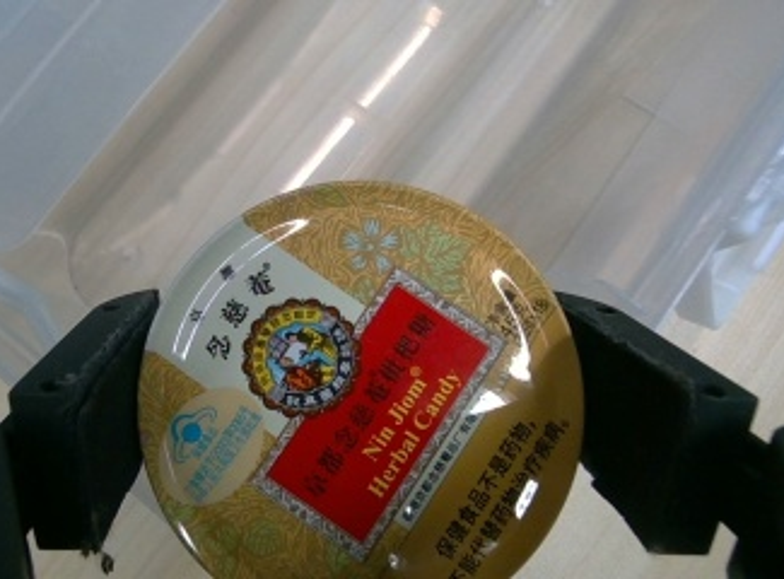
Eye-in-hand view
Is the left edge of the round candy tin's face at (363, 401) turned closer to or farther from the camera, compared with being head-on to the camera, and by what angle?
closer by 5°

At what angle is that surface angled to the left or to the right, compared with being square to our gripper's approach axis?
left by 2°

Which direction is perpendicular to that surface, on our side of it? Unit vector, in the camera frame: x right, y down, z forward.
[0.14, -0.07, -0.99]

